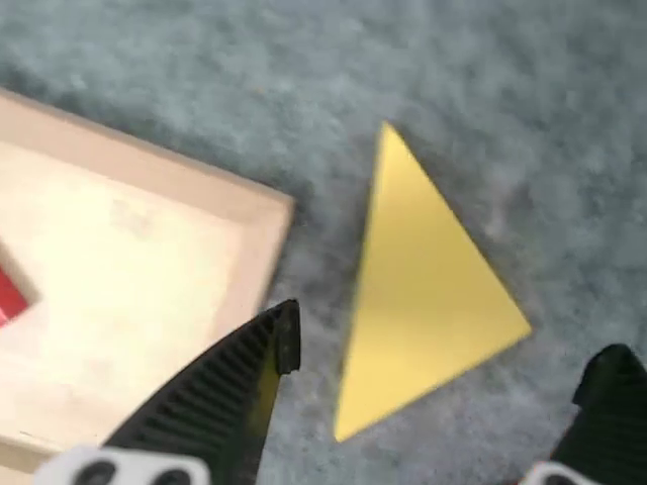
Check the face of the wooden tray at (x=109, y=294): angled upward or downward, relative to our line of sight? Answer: downward
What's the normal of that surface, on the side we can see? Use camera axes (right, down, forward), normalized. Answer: x=0.00, y=0.33, z=-0.94
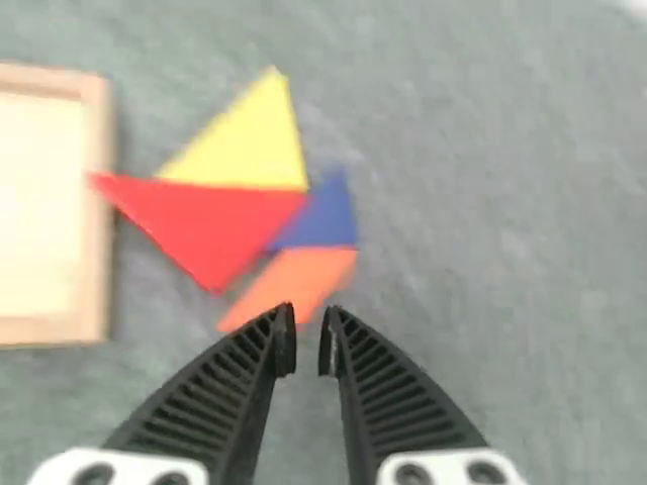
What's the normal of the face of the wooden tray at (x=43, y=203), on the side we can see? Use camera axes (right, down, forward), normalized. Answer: x=0.28, y=-0.34, z=-0.90
